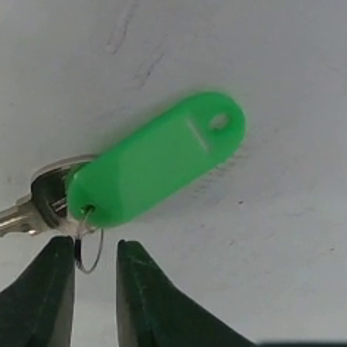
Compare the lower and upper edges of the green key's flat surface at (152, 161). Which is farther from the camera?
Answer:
the lower edge
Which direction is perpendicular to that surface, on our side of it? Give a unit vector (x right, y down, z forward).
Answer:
(0.27, 0.62, -0.74)
